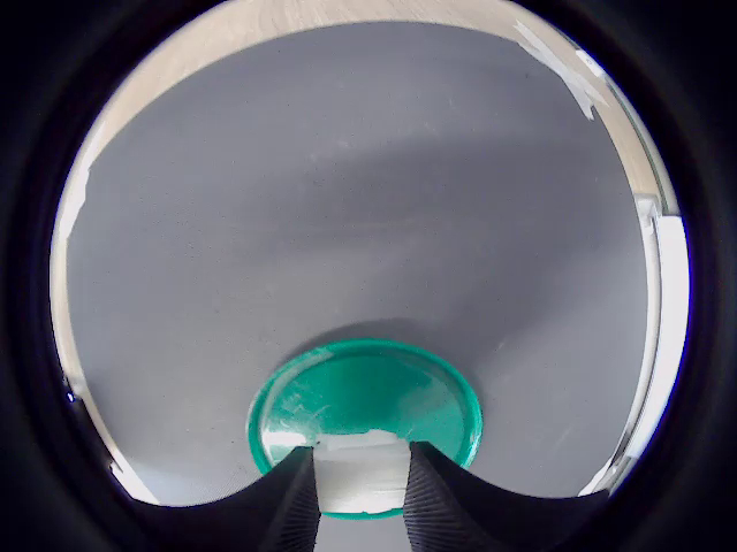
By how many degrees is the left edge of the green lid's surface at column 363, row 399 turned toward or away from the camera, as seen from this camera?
2 degrees toward the camera
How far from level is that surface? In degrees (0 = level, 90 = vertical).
2 degrees
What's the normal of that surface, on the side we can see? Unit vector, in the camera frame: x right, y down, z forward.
x=0.05, y=0.01, z=-1.00
